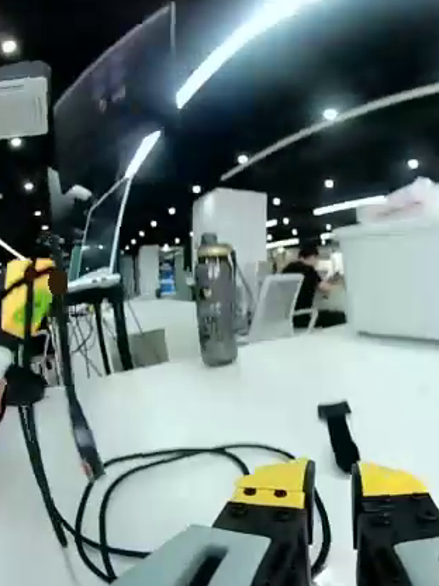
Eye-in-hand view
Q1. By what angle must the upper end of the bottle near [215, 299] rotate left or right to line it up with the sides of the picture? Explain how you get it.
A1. Ends: upper [215, 234]; lower [219, 365]
Result: Turn it 2° right.

